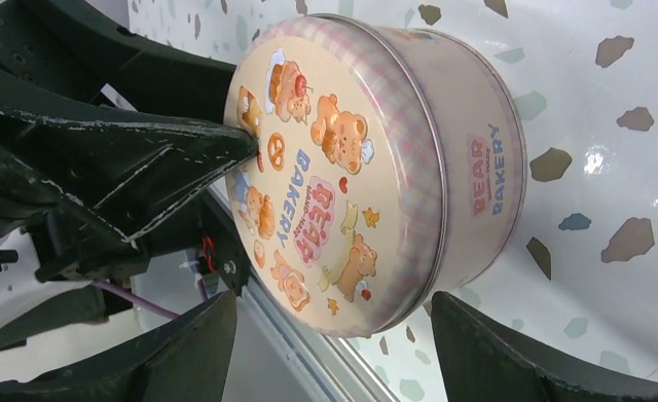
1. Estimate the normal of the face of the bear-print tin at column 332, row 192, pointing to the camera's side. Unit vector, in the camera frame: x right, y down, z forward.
[-0.76, 0.19, -0.62]
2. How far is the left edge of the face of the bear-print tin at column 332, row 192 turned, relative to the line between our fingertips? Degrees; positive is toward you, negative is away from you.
-49
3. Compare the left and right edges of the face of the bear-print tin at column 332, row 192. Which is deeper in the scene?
left
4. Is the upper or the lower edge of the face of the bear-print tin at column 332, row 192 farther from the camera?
lower
